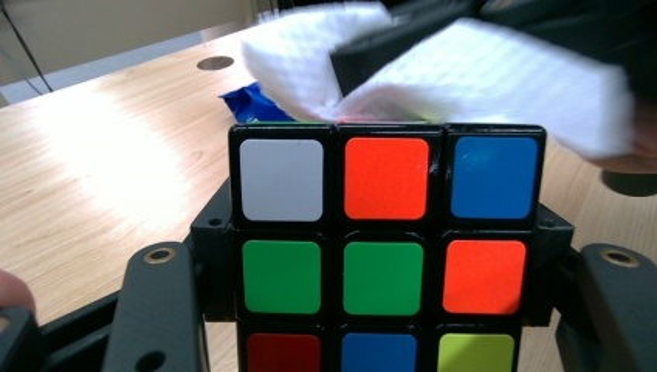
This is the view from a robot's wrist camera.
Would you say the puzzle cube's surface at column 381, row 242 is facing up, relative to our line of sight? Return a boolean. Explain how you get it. Normal (right, down, forward): (-0.05, 0.14, -0.99)
Result: False
